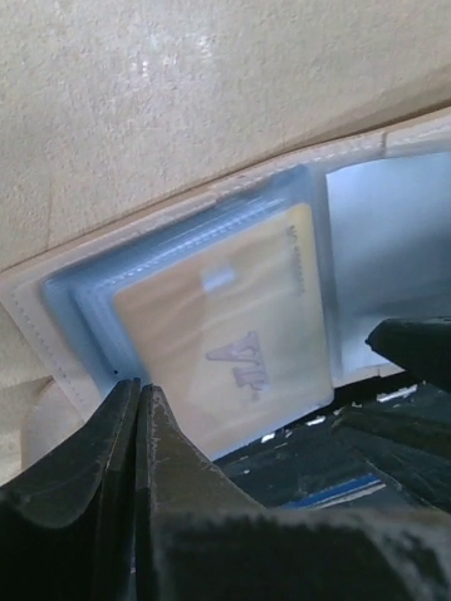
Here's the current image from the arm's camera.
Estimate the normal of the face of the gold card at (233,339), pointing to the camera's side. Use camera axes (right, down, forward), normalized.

(0.41, 0.58, -0.70)

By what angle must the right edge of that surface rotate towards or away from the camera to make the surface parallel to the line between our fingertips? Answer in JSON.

{"turn": "towards", "degrees": 19}

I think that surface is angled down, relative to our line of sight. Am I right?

Yes.

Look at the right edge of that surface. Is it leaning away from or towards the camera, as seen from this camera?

Away.

